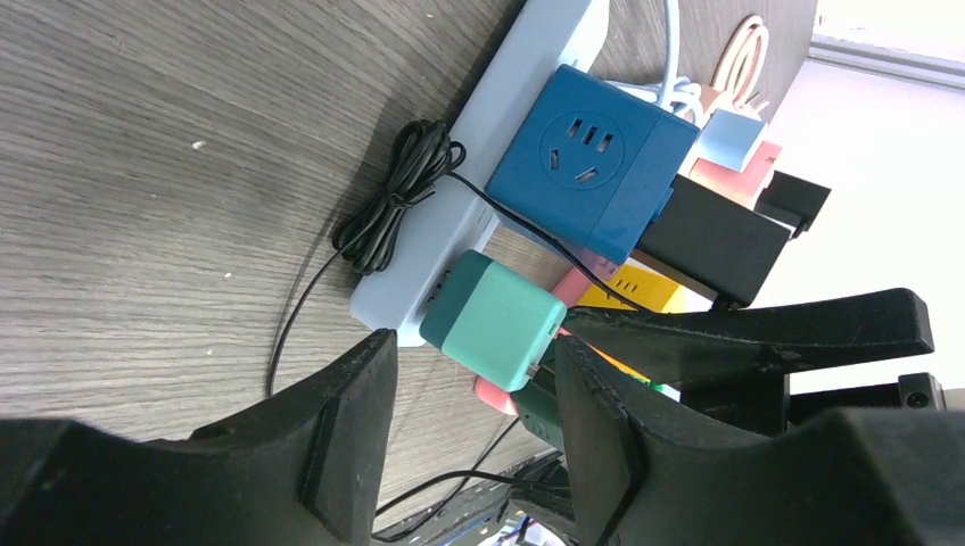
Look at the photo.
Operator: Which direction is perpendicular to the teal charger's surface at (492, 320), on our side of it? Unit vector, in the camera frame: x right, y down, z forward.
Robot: (-0.22, -0.17, -0.96)
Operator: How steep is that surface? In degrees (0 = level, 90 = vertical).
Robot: 77 degrees
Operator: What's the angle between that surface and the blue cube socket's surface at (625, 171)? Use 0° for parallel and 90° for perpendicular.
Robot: 2 degrees
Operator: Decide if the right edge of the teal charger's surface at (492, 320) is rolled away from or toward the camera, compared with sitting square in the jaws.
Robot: toward the camera
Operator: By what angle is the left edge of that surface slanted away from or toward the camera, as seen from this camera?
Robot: 12 degrees away from the camera
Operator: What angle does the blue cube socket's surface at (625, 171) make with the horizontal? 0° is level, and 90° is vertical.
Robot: 75 degrees
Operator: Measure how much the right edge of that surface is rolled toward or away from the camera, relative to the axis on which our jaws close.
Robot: 11 degrees toward the camera
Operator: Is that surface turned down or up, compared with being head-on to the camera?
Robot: up
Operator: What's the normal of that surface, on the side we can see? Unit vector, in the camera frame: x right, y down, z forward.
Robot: (-0.20, -0.16, -0.97)
